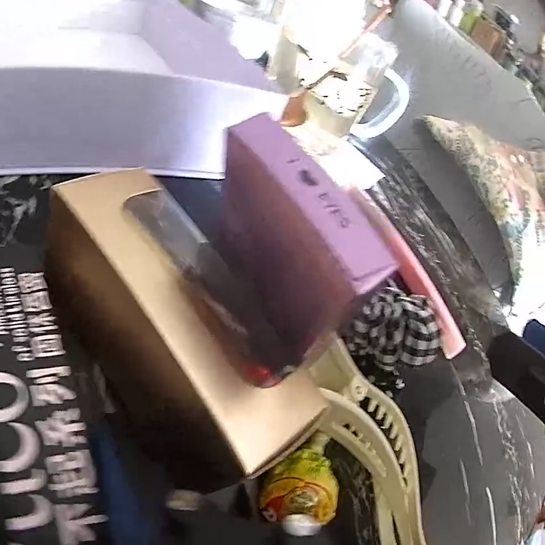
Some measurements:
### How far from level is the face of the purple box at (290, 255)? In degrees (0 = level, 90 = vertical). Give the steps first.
Normal (right, down, forward): x=-0.75, y=0.35, z=-0.56
Up: x=0.48, y=-0.60, z=-0.64
Result: 77 deg

